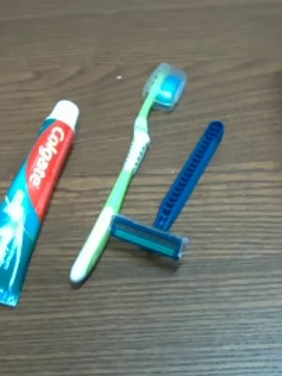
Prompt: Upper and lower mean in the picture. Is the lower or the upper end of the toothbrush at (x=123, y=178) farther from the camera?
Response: Upper

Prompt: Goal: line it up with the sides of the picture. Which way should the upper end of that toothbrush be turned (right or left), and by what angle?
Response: Turn it left by 22 deg

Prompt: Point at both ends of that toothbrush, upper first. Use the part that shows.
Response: (x=169, y=65) and (x=79, y=285)

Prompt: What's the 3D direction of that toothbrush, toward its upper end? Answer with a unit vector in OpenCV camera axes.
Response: [0.26, -0.69, 0.68]

